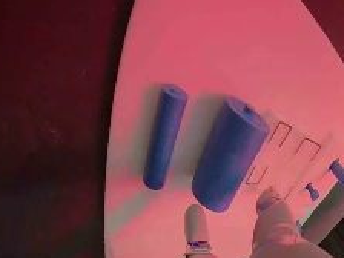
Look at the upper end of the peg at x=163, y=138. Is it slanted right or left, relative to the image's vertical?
Right
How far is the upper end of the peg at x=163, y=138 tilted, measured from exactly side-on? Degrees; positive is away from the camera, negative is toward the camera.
-31
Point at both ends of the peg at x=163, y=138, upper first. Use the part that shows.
x=177, y=87 and x=152, y=189
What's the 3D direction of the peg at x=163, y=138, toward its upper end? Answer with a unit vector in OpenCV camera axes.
(0.28, -0.85, -0.45)
